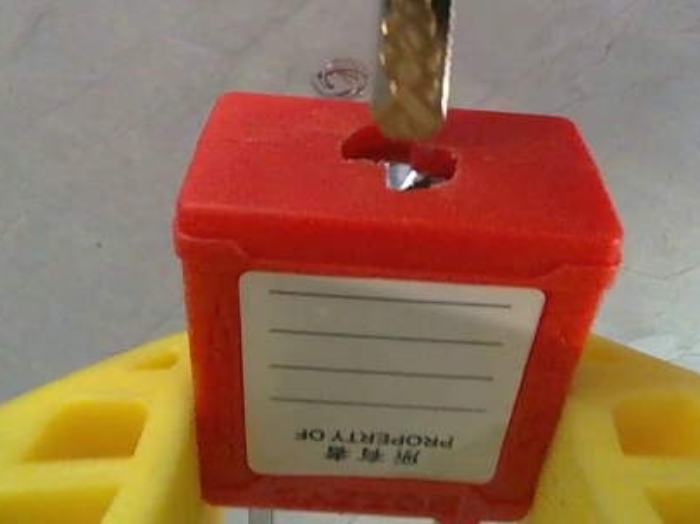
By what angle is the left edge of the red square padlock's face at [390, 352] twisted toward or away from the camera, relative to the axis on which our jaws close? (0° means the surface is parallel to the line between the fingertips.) away by 1°
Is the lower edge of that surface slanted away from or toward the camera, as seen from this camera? away
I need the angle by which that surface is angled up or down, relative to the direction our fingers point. down by 1°
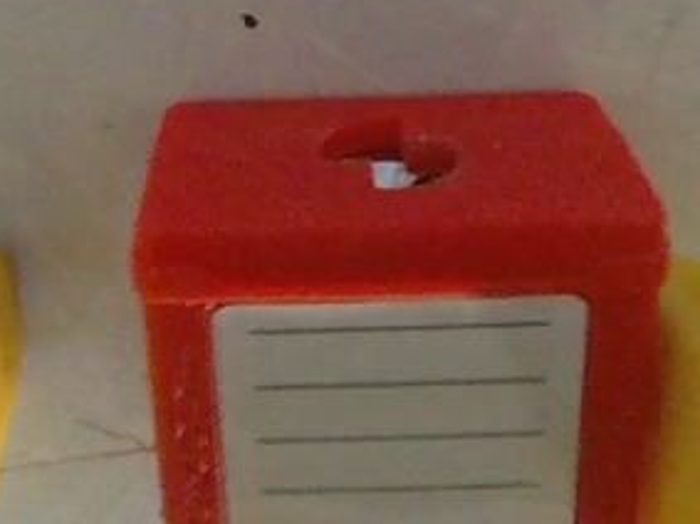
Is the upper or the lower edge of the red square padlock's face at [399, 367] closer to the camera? upper
